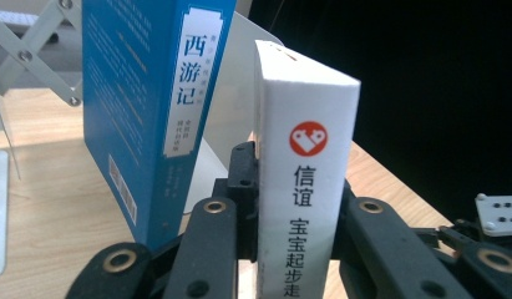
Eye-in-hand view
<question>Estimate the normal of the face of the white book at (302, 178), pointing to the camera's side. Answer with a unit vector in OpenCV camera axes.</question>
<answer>(-0.01, 0.38, -0.92)</answer>
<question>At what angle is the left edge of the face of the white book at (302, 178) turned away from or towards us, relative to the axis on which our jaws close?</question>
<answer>away by 2 deg</answer>
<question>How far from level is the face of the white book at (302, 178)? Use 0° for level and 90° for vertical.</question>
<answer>77 deg</answer>
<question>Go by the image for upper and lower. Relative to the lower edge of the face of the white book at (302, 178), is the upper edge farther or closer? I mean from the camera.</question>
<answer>closer</answer>
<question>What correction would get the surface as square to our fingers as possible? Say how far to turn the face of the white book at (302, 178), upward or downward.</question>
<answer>turn it up by 4 deg</answer>
